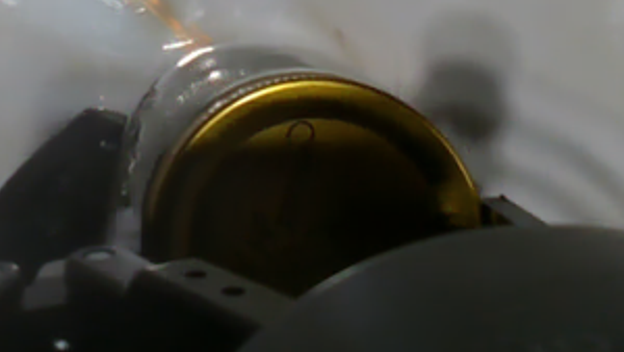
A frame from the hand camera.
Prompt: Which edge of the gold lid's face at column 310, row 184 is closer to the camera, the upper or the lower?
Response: upper

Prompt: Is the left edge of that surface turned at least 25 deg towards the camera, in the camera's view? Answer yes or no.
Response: no

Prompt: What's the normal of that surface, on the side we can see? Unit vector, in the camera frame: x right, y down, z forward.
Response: x=0.25, y=0.28, z=-0.93

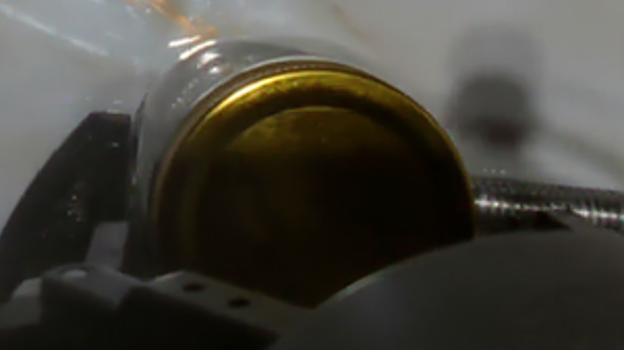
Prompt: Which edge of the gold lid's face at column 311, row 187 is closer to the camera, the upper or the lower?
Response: upper

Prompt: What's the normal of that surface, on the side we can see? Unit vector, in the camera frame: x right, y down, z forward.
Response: x=0.19, y=0.16, z=-0.97

